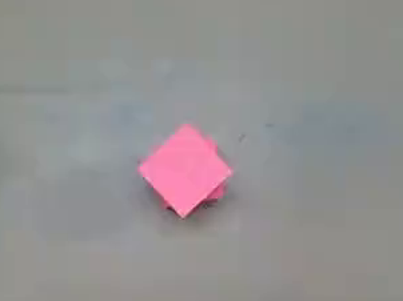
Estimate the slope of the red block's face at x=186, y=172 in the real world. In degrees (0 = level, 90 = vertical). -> 2°.
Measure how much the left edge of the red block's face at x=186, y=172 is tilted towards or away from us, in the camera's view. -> 0°.
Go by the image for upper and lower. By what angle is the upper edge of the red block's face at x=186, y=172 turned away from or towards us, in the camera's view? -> Away by 4°.
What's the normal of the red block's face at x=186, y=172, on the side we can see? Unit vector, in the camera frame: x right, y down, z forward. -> x=0.02, y=-0.11, z=-0.99
